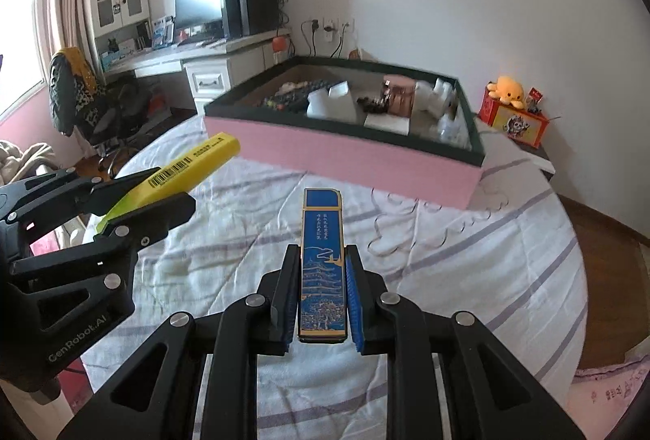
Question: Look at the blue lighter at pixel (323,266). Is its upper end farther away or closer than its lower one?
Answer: Farther away

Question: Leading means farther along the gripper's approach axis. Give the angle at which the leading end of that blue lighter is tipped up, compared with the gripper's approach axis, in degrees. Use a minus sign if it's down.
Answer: 31

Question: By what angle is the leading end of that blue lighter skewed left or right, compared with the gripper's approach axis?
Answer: 0 deg

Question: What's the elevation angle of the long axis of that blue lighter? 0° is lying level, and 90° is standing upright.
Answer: 3 deg

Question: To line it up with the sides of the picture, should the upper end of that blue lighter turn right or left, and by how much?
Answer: Turn it 1 deg right

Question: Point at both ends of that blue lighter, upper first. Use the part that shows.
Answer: (321,187) and (324,344)

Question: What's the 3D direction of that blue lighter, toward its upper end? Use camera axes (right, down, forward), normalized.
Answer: x=-0.02, y=-0.79, z=0.61

